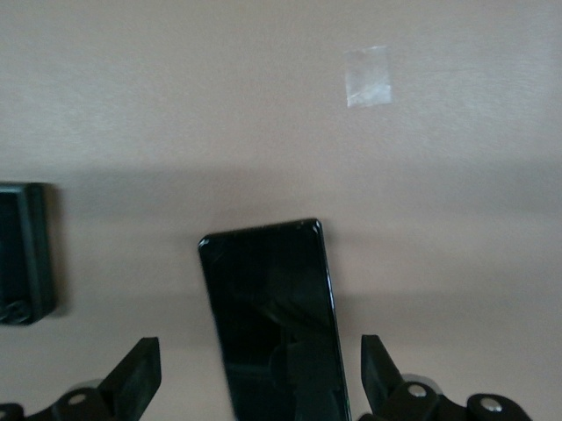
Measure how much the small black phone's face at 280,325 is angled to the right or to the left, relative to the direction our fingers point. 3 degrees to the left.
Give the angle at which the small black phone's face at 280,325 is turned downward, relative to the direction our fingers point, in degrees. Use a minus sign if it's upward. 6
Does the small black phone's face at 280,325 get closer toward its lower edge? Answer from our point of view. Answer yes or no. No.
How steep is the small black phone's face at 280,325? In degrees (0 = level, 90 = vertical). 2 degrees.
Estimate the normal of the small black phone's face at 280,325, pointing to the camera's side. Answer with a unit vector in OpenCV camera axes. x=-0.07, y=0.18, z=-0.98
